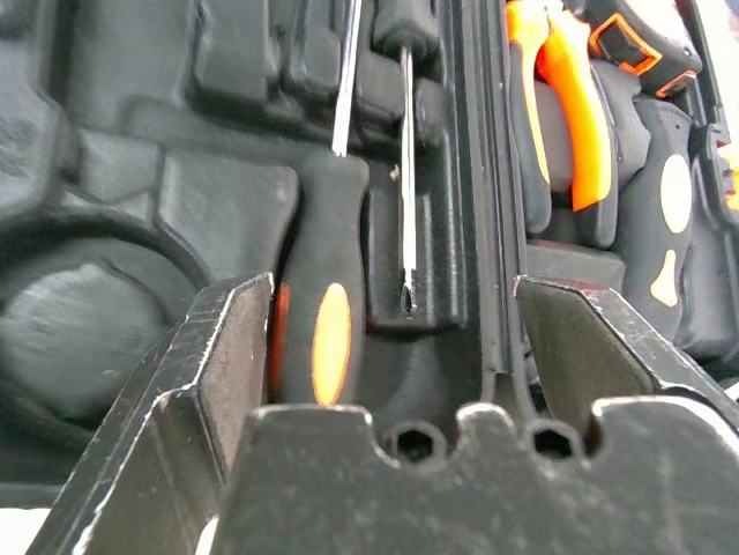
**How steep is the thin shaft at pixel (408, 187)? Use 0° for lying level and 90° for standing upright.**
1 deg

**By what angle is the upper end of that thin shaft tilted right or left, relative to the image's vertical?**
0 deg

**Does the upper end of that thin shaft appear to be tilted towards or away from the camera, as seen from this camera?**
Away from the camera

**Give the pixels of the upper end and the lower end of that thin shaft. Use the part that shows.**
(407, 46) and (409, 315)

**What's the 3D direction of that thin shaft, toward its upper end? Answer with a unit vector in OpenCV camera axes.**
[0.02, -0.98, 0.20]

